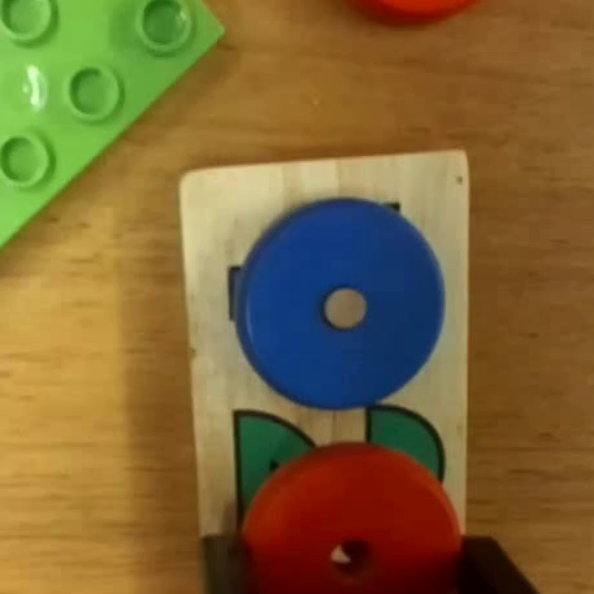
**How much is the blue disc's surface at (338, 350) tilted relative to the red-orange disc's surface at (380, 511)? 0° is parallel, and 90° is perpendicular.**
8°

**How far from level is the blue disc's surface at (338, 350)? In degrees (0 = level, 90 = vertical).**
2°

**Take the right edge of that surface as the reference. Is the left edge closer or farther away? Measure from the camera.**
Closer

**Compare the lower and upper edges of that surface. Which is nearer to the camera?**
Upper

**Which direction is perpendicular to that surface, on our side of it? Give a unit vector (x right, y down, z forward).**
(0.14, 0.09, -0.99)

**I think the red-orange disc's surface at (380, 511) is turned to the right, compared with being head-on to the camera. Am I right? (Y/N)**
Y

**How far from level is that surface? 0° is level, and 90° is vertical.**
9°

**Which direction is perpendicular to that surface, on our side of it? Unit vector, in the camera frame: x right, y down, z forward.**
(0.09, -0.04, -1.00)

